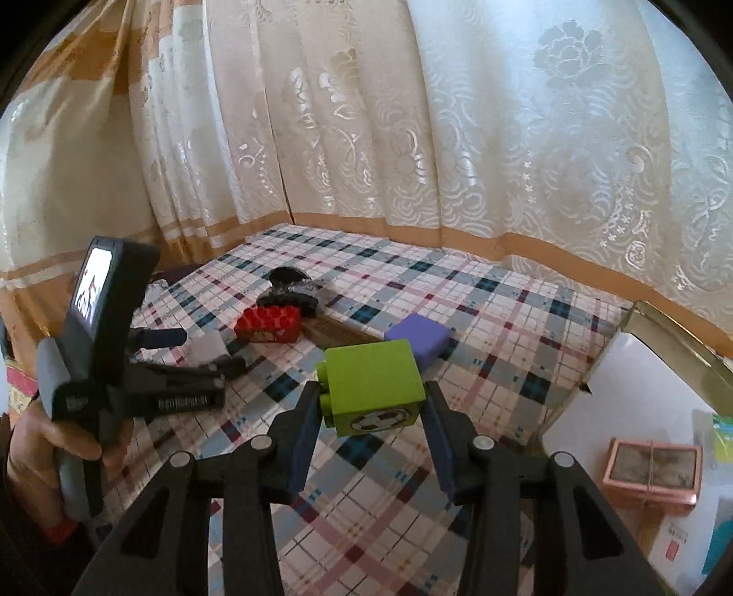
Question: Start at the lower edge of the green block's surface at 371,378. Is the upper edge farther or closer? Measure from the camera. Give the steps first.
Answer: Normal (right, down, forward): [0.03, -0.71, -0.71]
Result: Farther.

